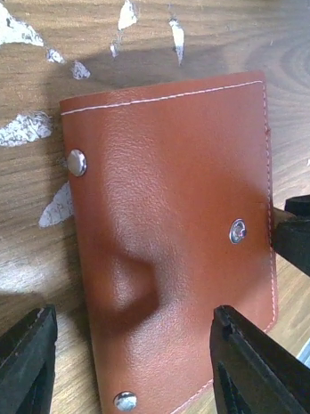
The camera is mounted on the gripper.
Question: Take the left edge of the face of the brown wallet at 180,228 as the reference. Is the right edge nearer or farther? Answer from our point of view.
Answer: Farther.

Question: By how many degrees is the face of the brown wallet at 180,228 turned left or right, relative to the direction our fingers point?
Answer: Right by 38 deg.

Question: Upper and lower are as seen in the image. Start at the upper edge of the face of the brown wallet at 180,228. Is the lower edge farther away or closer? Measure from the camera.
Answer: Farther away.

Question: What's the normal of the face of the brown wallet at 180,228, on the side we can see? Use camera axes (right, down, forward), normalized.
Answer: (0.65, 0.16, -0.74)

